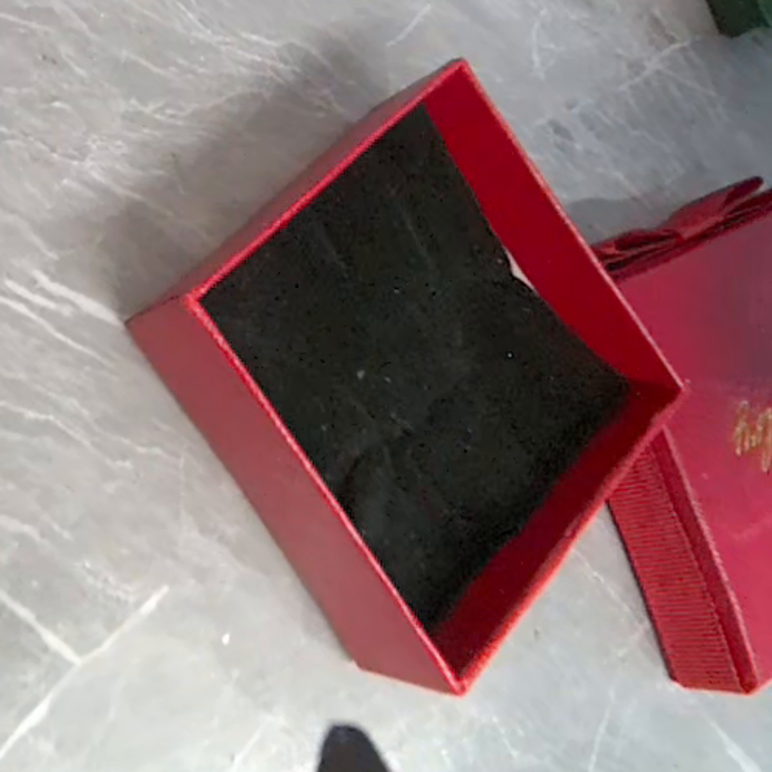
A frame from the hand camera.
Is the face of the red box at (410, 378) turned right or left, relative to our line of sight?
Right.
